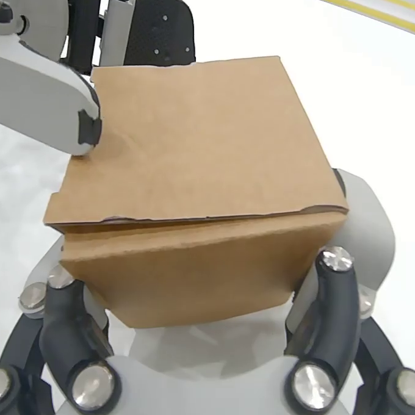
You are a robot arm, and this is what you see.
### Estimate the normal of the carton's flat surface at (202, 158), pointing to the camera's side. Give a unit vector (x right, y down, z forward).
(-0.01, -0.53, -0.85)

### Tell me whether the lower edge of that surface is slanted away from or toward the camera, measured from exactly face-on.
toward the camera

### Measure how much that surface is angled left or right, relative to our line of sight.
2 degrees left

